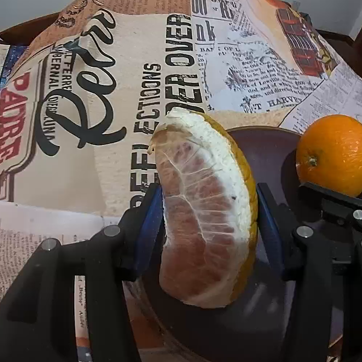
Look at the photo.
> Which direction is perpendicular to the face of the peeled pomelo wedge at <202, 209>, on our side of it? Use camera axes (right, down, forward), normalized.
(-0.57, 0.05, -0.82)
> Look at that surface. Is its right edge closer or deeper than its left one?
closer
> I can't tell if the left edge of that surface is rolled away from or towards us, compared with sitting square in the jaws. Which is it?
away from us
